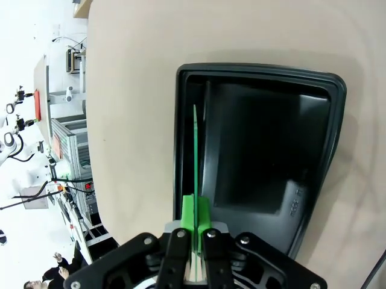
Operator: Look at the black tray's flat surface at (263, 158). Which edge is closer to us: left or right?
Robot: right
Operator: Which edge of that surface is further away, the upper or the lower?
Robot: lower
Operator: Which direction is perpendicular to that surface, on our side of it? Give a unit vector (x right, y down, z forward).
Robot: (-0.70, 0.16, -0.69)
